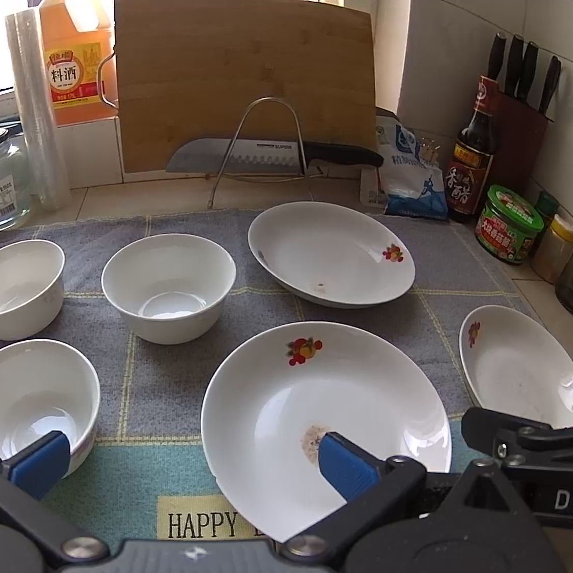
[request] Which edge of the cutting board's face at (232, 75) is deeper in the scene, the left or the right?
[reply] right
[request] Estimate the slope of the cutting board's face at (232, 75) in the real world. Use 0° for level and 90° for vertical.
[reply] 71 deg
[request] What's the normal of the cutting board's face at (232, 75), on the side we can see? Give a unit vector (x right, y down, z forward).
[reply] [0.32, 0.37, -0.87]
